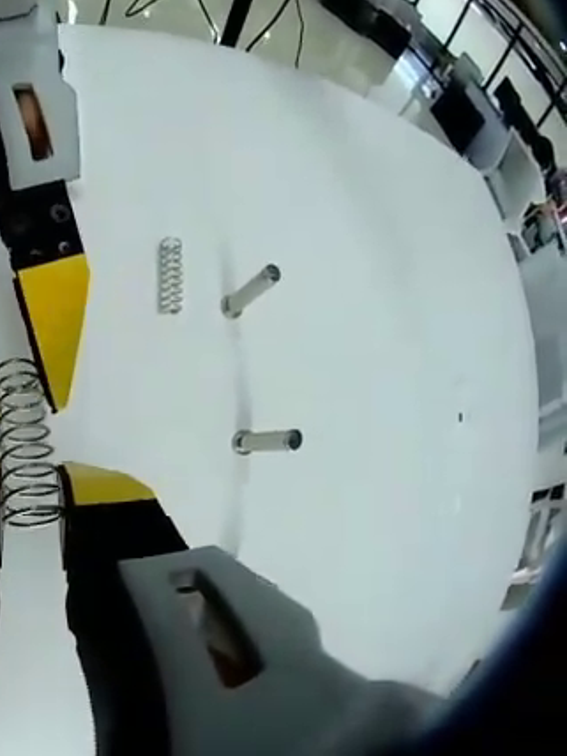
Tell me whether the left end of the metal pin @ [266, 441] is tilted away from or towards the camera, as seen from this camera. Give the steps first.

Ends: left [232, 442]; right [301, 439]
Axis, right to left (right, down, forward): [-0.59, 0.16, 0.79]
Result: Away from the camera.

